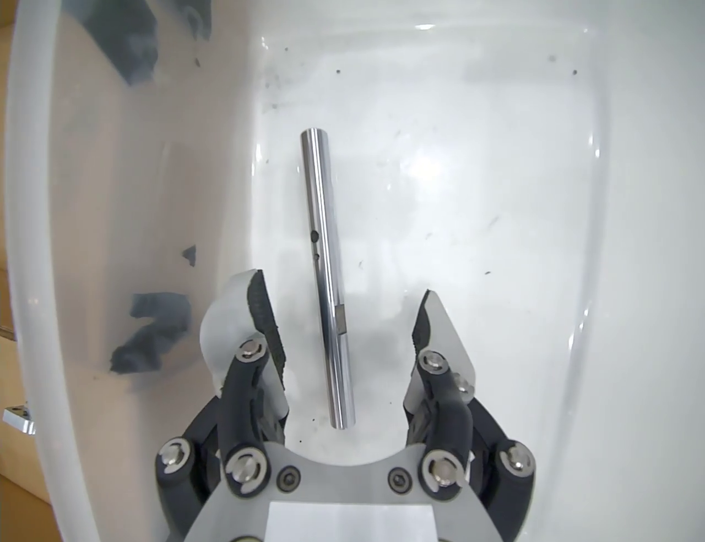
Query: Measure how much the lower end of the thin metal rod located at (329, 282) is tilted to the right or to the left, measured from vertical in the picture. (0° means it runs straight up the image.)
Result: To the right by 6 degrees
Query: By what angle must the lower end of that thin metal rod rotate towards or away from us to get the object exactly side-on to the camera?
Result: Turn it towards us by 4 degrees
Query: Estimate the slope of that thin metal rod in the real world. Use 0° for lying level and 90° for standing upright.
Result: 1 degree
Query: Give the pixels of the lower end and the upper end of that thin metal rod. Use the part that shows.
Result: (344, 429) and (313, 128)
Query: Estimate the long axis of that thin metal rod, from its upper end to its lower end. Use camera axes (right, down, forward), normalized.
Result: (0.10, 1.00, 0.01)
